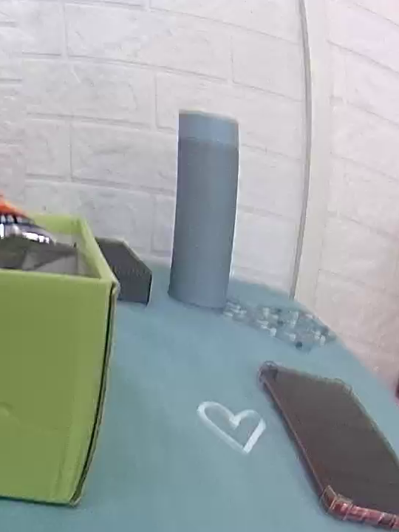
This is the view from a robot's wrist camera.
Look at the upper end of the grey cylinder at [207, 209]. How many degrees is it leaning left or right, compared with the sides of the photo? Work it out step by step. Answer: Ends: upper [211, 114]; lower [196, 305]
Result: right by 5 degrees
